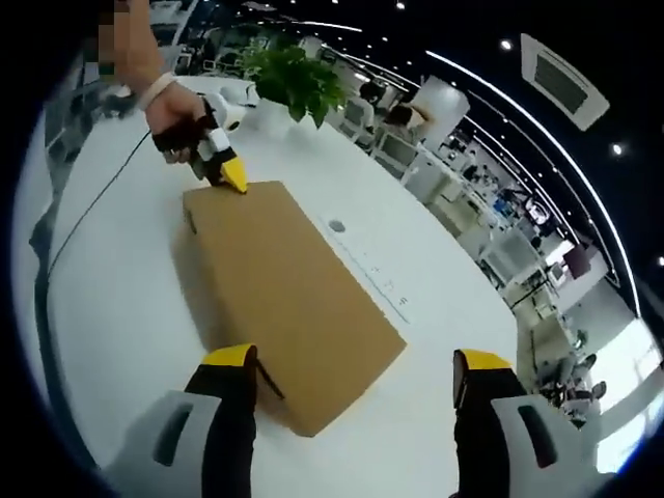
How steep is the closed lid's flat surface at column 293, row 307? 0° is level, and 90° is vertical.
1°

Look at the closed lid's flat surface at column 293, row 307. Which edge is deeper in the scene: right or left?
The right edge

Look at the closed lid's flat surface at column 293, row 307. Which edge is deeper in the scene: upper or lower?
The upper edge

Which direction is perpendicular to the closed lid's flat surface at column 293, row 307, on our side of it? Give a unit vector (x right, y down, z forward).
x=0.42, y=-0.64, z=-0.64

